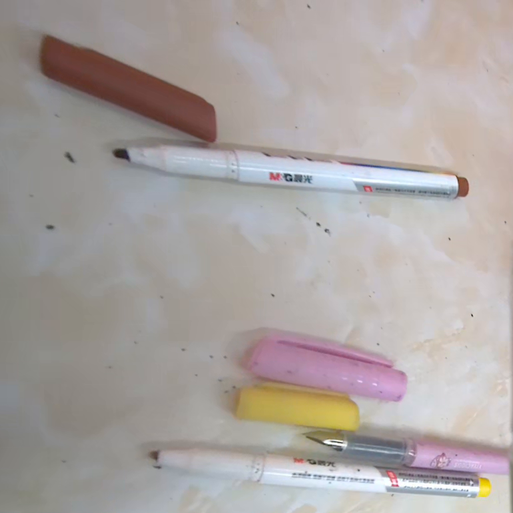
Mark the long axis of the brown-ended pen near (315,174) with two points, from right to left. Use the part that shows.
(466,189) and (113,154)
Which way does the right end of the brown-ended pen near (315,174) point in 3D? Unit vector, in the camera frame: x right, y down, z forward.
(0.98, -0.09, 0.18)
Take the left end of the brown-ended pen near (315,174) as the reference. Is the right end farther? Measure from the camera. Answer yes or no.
yes
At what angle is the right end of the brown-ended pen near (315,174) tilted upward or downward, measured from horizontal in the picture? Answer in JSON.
{"direction": "down", "degrees": 6}
